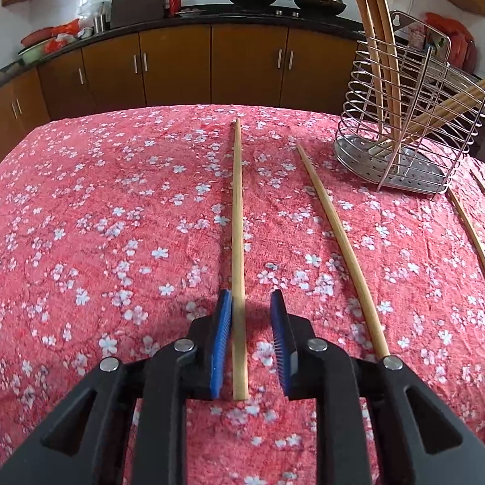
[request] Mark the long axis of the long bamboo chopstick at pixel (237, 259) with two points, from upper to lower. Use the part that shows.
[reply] (237, 118) and (240, 400)
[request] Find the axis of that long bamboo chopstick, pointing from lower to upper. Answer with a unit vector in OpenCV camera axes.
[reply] [-0.02, -0.80, 0.59]
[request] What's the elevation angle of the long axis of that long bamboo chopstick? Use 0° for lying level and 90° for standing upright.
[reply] 1 degree
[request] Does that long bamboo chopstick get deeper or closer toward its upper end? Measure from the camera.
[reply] deeper
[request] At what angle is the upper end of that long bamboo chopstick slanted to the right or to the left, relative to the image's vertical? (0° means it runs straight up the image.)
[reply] left by 1 degree
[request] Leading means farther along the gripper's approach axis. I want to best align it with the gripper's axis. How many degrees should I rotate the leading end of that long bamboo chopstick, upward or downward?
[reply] turn it down by 37 degrees
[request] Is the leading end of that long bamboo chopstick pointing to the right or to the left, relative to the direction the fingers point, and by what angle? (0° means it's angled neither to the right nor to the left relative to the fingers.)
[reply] left by 3 degrees
